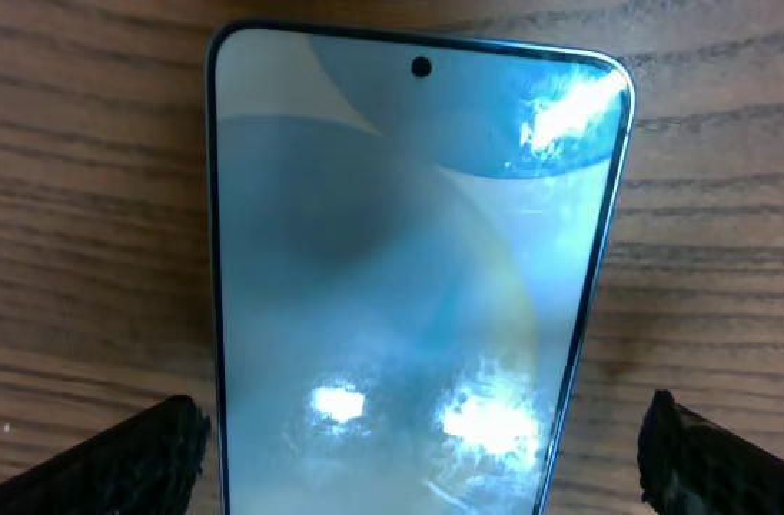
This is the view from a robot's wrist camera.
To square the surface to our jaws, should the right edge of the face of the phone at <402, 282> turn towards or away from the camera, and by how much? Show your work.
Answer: Normal (right, down, forward): (-0.08, 0.31, -0.95)
Line between the fingertips: (1.00, 0.01, -0.08)
Result: 0°.
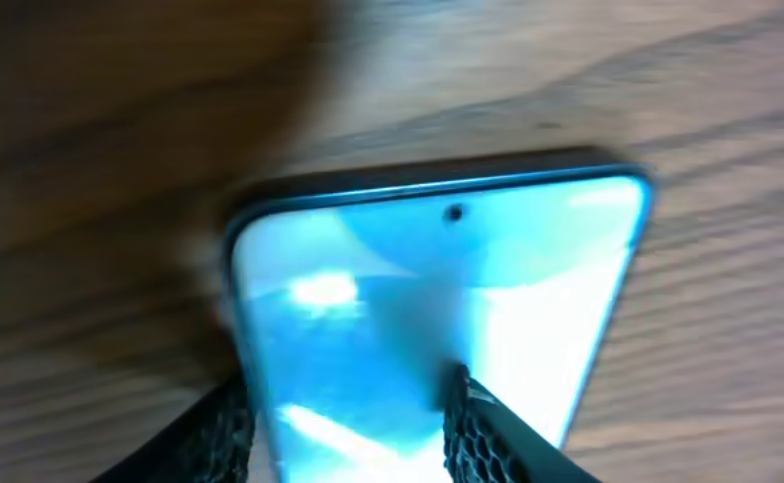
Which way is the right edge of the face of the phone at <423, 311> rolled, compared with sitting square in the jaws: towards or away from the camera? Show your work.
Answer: Normal (right, down, forward): (0.23, 0.50, -0.83)
Line between the fingertips: (1.00, 0.01, 0.08)
Result: Away.
